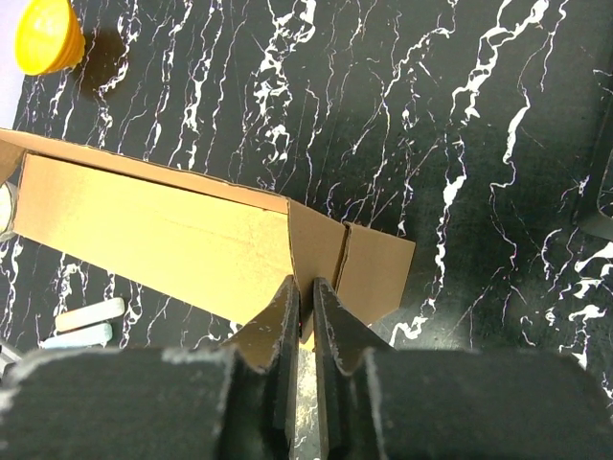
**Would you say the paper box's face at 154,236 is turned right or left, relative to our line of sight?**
Left

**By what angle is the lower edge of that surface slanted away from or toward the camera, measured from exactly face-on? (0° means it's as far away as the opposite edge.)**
0°

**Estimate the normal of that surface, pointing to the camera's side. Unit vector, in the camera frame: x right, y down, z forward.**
[-0.43, -0.01, -0.90]

